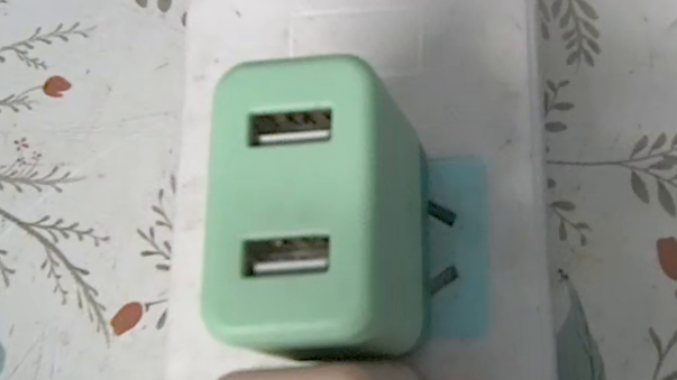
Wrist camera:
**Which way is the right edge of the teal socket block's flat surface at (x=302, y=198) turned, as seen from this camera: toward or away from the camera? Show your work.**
Normal (right, down, forward): (-0.26, -0.23, -0.94)
Result: toward the camera

